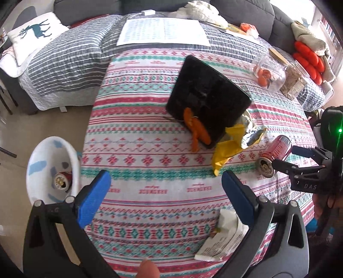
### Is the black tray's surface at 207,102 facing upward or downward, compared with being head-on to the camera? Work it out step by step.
Normal (right, down, forward): x=-0.60, y=0.49, z=-0.63
Result: Down

